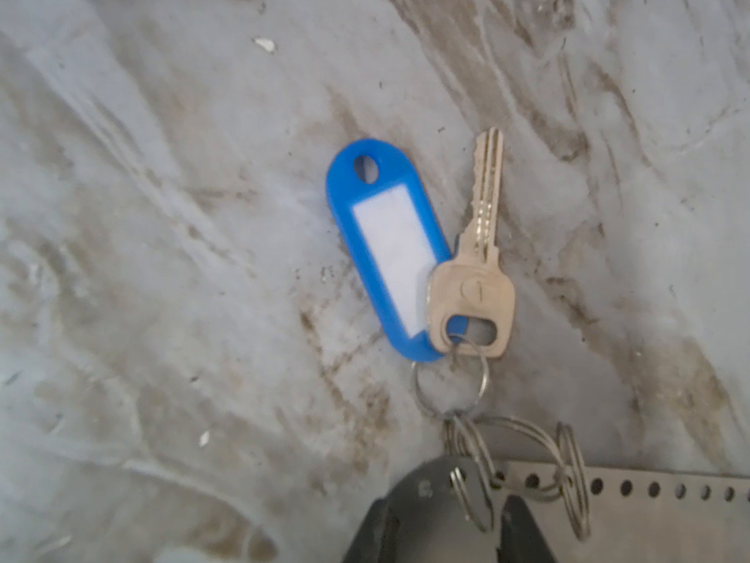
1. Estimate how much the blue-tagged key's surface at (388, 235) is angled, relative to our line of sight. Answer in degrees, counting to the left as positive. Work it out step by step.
Normal (right, down, forward): x=0.27, y=-0.01, z=-0.96
Result: -17
